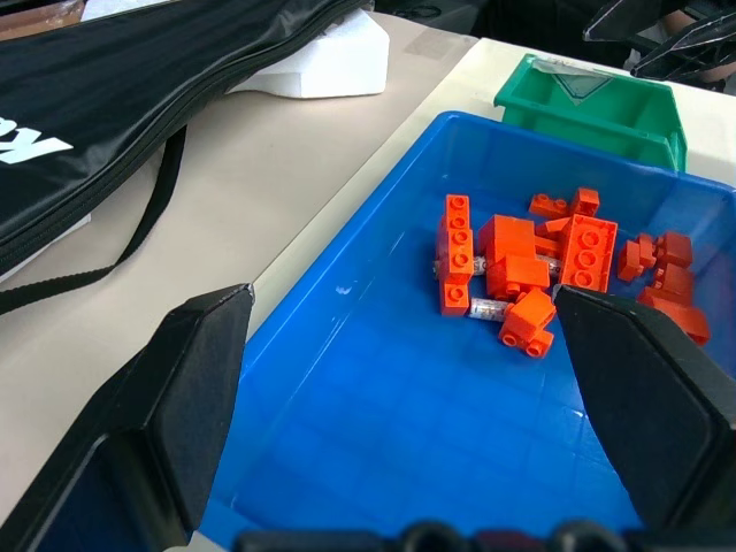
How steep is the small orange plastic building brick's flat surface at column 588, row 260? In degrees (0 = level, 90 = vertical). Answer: 22°
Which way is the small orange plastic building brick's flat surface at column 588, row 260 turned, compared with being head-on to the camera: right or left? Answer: right
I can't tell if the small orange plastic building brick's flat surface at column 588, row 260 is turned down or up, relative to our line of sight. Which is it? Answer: up
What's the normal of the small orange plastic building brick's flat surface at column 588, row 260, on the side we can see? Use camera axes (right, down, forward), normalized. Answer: (0.08, -0.37, -0.92)
